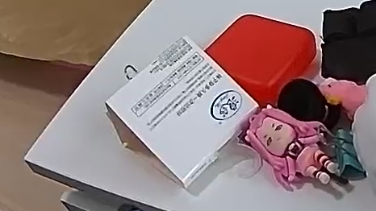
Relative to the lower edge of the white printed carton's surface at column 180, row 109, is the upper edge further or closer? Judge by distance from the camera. Further
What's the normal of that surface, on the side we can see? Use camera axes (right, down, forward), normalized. x=0.11, y=-0.33, z=-0.94
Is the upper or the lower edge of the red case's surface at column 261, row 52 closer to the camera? The lower edge
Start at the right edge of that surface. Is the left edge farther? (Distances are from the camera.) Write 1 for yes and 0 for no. 1
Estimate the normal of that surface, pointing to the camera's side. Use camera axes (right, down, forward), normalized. x=-0.31, y=-0.68, z=-0.66
